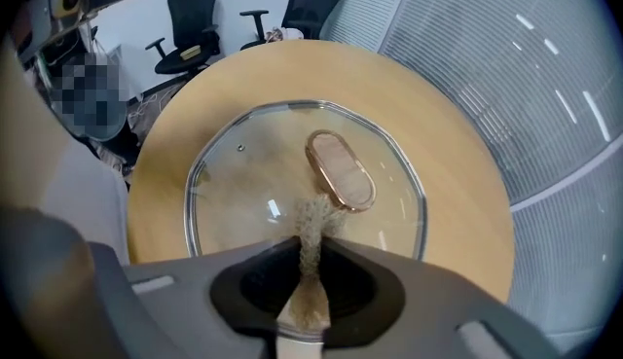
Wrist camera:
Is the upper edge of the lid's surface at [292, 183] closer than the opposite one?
no

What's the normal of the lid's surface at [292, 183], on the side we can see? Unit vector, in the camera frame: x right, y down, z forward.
x=0.17, y=-0.37, z=-0.91

